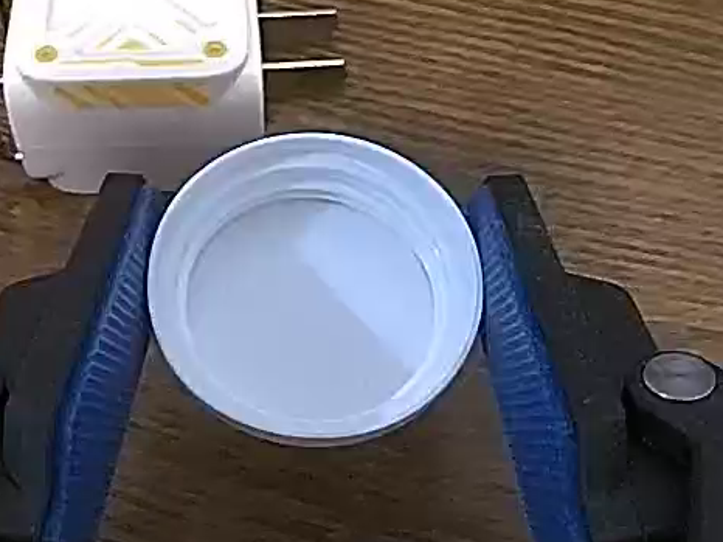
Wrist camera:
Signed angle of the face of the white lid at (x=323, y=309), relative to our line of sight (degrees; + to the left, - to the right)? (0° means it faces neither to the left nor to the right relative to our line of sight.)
2

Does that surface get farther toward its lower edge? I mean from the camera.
No

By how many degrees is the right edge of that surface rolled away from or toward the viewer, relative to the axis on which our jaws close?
Toward the viewer by 2°

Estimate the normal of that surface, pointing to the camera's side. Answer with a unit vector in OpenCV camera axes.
x=0.00, y=-0.36, z=-0.93

